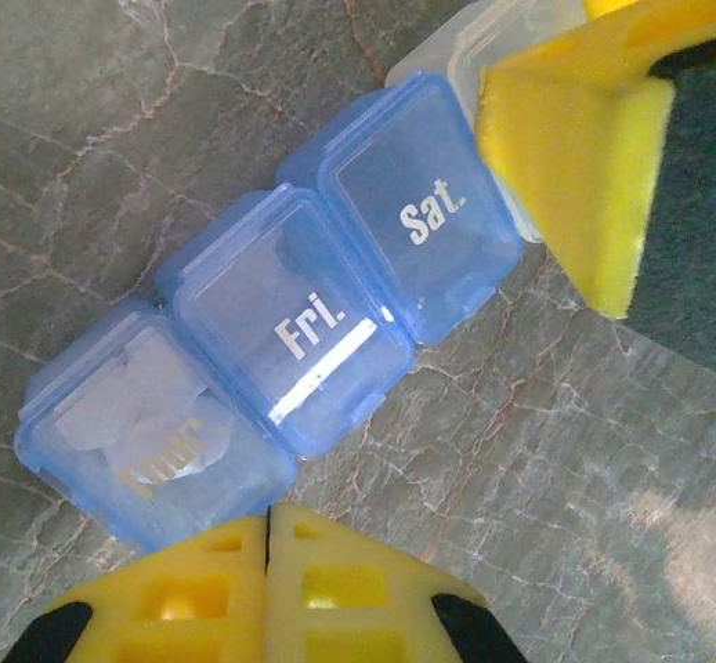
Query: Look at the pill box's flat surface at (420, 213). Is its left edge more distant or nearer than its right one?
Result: Nearer
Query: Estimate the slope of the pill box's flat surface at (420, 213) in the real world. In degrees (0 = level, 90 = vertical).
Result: 1°
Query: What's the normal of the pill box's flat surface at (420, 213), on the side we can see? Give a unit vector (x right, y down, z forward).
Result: x=0.51, y=0.23, z=-0.83
